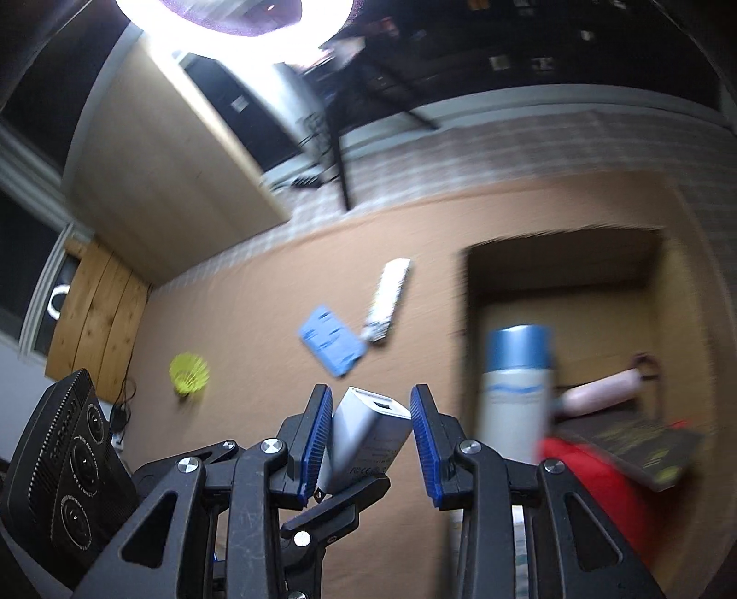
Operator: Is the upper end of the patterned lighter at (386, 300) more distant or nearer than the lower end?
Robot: more distant
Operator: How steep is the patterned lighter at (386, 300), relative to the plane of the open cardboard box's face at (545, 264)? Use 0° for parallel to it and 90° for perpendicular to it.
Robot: 75 deg
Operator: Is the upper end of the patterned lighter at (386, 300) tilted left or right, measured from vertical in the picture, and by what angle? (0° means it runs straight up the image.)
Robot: 18 deg right
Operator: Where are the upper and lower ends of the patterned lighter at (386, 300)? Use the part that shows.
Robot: (400, 255) and (372, 345)
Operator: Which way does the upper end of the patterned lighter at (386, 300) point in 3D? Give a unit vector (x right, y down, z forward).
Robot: (0.30, -0.89, 0.34)
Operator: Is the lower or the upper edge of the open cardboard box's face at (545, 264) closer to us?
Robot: upper
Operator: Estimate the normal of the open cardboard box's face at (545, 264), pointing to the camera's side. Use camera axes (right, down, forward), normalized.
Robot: (-0.16, 0.82, -0.54)
